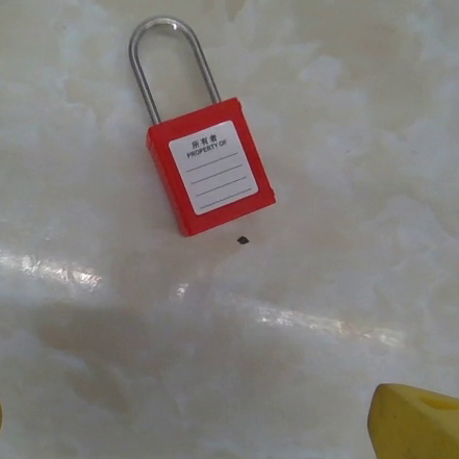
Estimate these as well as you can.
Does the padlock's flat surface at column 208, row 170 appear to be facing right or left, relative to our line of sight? Right.
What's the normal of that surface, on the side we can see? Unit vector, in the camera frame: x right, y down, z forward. [0.25, -0.04, -0.97]
